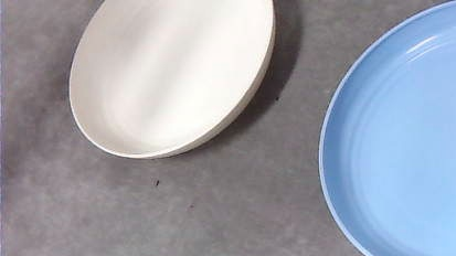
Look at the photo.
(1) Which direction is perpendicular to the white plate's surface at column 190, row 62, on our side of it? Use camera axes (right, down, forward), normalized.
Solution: x=-0.55, y=-0.49, z=-0.68
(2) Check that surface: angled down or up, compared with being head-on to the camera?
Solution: Up.
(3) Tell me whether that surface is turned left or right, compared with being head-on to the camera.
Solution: Left.
